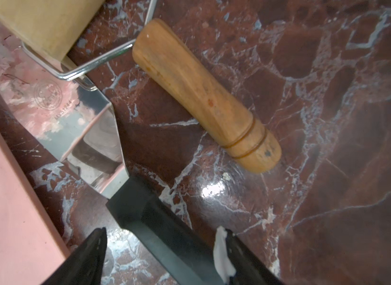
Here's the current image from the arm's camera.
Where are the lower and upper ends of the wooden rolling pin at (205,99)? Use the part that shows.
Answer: (271,168) and (140,32)
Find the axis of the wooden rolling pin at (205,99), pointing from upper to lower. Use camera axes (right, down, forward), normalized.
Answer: x=0.70, y=0.68, z=0.22
